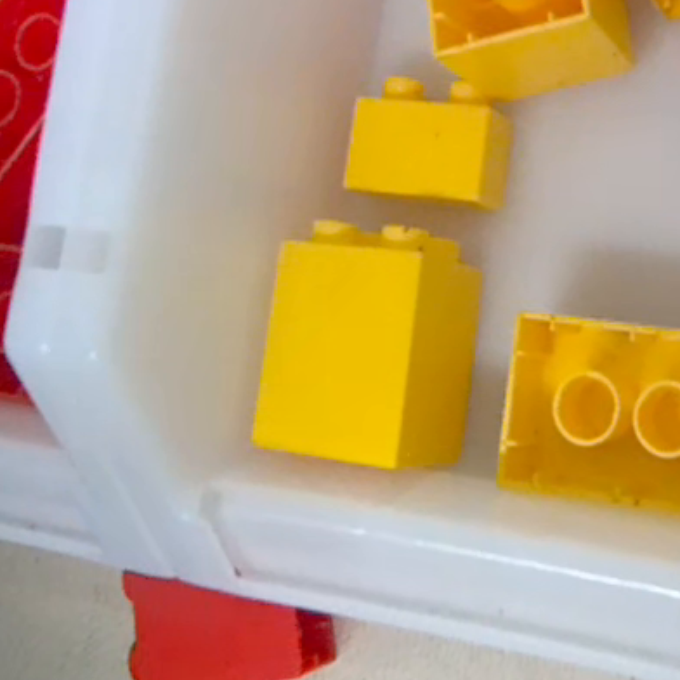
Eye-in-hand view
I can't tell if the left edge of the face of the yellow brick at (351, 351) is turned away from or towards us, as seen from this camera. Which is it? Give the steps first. Normal (right, down, forward): x=-0.40, y=-0.03, z=-0.92
Result: Away.
